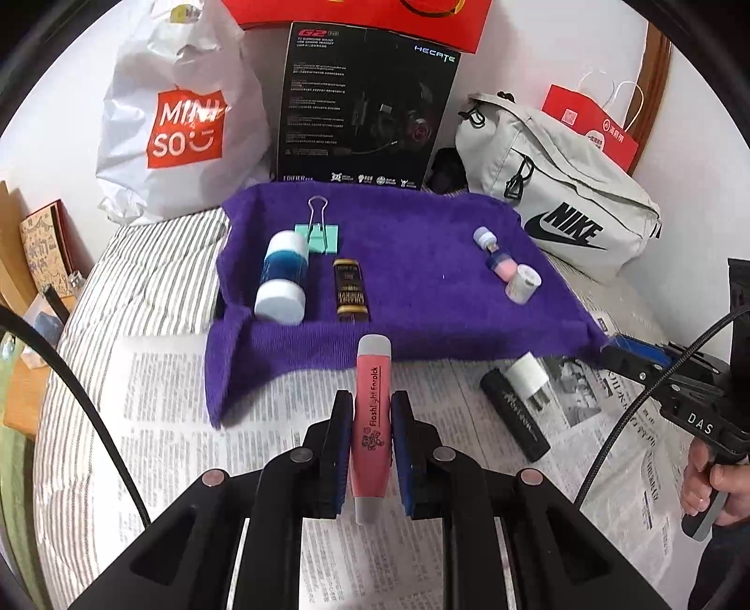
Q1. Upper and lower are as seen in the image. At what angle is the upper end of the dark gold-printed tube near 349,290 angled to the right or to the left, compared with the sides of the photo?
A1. 7 degrees to the left.

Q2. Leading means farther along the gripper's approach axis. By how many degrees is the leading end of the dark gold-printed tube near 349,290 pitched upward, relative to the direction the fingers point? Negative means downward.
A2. 37

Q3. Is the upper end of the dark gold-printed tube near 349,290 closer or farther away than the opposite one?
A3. Farther away.

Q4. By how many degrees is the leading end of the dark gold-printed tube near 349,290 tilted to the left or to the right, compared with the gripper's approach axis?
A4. 9 degrees to the left.

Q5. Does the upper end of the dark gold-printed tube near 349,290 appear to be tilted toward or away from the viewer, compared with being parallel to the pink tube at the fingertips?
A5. Away from the viewer.

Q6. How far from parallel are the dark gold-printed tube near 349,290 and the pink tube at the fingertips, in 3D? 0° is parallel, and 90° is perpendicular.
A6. 14 degrees.

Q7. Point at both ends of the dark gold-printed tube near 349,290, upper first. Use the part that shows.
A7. 345,257 and 353,323

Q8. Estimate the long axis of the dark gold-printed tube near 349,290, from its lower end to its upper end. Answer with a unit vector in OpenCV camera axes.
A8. x=-0.14, y=-0.74, z=0.66

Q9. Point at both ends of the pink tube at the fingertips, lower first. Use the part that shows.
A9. 367,524 and 376,334

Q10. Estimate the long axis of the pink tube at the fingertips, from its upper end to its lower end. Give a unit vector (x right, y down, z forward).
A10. x=-0.04, y=0.85, z=-0.52

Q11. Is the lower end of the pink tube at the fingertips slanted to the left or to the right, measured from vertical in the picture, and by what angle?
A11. 3 degrees to the left.

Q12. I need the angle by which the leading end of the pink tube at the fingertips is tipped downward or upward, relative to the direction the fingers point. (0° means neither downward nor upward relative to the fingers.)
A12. 47 degrees upward.

